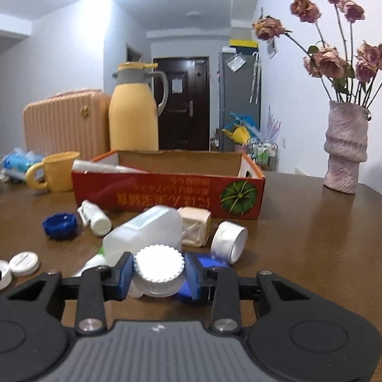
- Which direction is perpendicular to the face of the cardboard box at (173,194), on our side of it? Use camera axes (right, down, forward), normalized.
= [-0.07, 0.39, -0.92]
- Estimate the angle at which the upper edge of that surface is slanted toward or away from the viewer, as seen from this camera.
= 24° toward
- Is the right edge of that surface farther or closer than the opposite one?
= Closer
